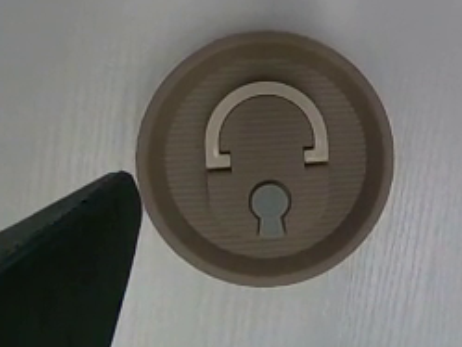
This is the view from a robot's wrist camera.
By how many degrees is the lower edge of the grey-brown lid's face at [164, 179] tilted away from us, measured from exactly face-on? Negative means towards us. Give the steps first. Normal (right, down, forward): x=0.00, y=0.10, z=-0.99
Result: 6
